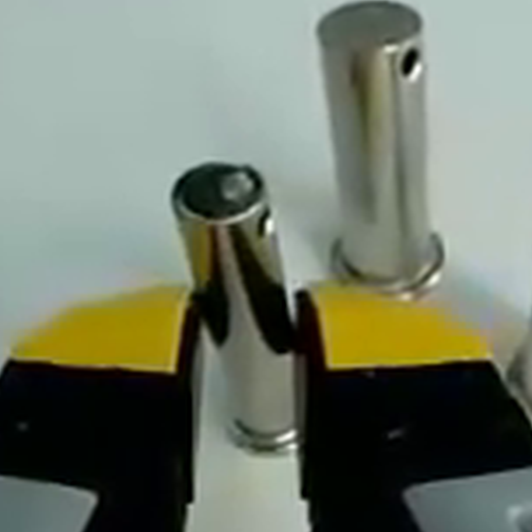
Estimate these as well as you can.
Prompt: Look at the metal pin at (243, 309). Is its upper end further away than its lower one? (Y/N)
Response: N

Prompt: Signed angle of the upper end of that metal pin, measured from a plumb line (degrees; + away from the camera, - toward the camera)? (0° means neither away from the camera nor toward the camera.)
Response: 7

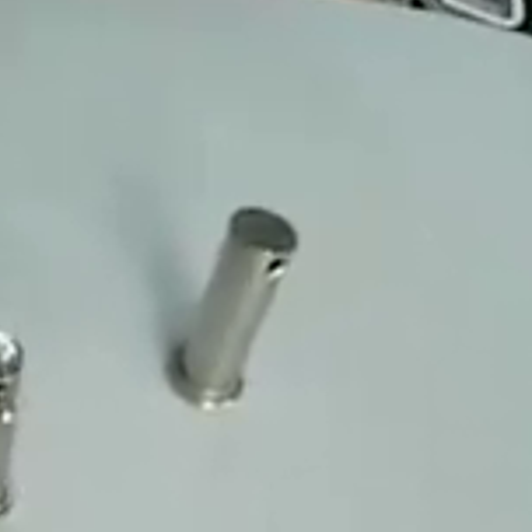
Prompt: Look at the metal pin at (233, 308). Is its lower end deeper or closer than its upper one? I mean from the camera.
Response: deeper

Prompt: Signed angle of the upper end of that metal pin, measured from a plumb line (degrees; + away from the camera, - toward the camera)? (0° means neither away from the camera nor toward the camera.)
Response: 1

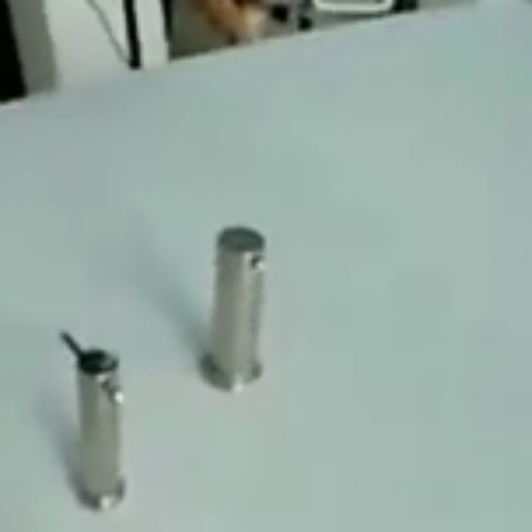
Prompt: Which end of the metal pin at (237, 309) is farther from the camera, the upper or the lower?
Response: the lower end

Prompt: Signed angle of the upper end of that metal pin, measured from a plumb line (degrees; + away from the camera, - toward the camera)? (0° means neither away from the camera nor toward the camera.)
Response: 0

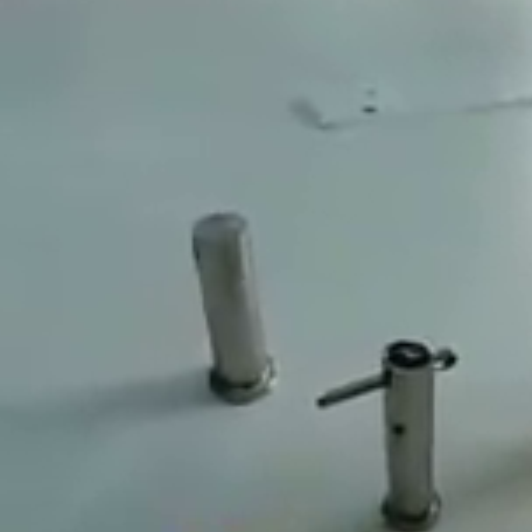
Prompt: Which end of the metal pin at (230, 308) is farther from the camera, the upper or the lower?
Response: the lower end

